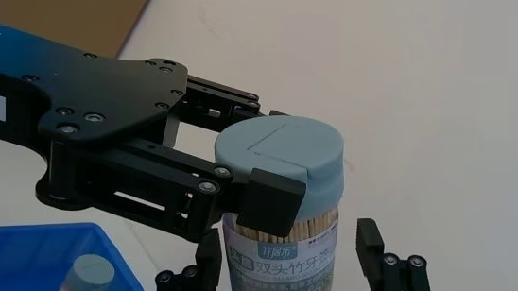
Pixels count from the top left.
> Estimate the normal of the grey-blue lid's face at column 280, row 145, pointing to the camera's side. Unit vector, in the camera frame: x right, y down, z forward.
x=0.06, y=-0.83, z=-0.55
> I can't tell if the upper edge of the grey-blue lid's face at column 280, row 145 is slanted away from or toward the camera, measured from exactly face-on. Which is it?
away from the camera
